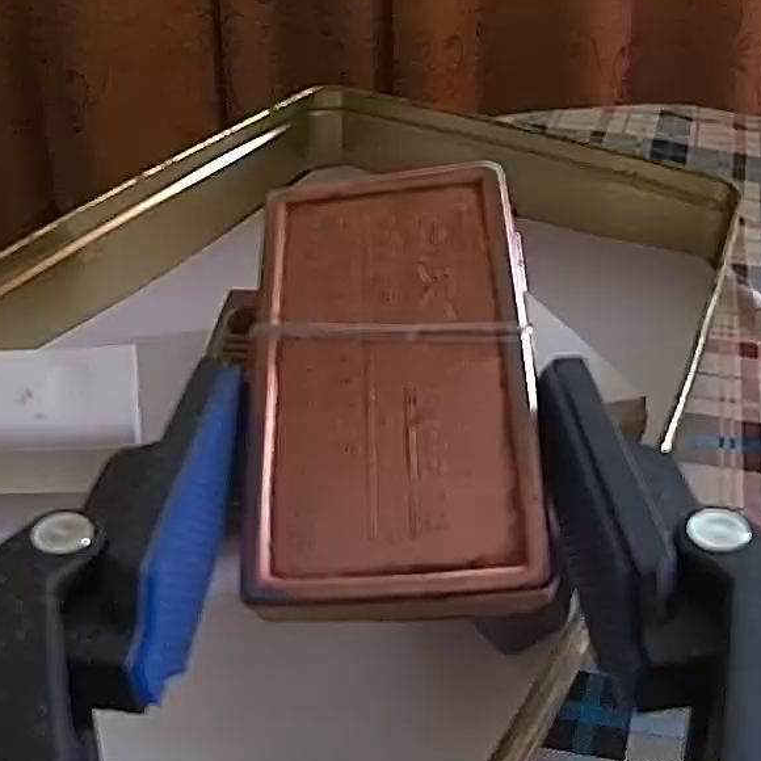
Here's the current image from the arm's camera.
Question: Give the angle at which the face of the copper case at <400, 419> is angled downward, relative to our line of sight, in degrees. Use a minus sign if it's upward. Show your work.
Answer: Normal (right, down, forward): x=-0.13, y=-0.46, z=-0.88
Result: -25

